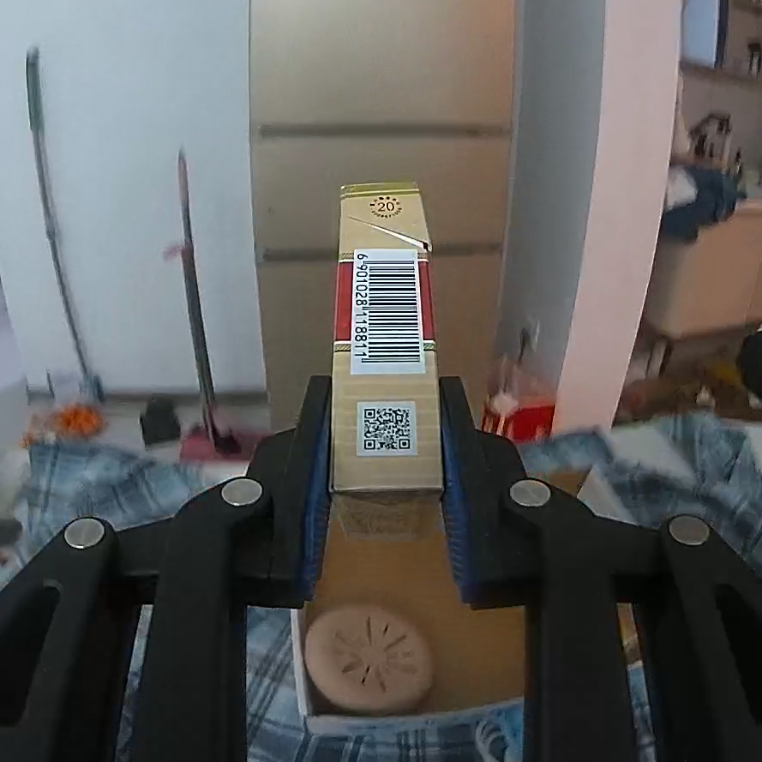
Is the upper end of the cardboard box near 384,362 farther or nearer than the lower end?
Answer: farther
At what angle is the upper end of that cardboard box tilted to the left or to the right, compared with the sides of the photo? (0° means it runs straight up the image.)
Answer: 1° left
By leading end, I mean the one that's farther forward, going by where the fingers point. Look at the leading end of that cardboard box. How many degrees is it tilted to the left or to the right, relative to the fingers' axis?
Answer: 1° left
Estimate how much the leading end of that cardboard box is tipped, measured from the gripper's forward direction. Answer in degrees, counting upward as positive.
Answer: 34
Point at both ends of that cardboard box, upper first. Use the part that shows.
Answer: 379,183 and 389,539
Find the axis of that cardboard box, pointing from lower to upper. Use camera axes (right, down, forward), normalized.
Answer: x=-0.02, y=-0.89, z=0.46
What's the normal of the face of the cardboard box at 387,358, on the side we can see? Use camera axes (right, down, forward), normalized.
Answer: x=-0.03, y=-0.46, z=-0.89
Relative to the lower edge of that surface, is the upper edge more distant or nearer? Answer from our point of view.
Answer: more distant
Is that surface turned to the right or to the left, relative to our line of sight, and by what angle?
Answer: 1° left
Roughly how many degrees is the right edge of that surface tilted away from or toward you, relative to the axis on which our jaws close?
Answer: 2° toward
